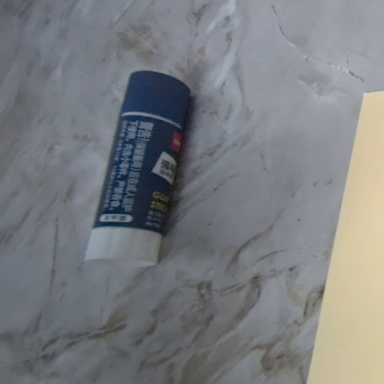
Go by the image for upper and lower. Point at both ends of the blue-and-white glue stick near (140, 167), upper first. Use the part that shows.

(161, 73) and (119, 265)

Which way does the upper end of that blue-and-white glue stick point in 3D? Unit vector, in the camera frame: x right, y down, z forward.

[0.14, -0.95, 0.29]

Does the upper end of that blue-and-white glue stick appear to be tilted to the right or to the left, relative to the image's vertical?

To the right

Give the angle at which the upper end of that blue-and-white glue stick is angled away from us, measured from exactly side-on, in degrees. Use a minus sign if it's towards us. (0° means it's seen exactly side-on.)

19

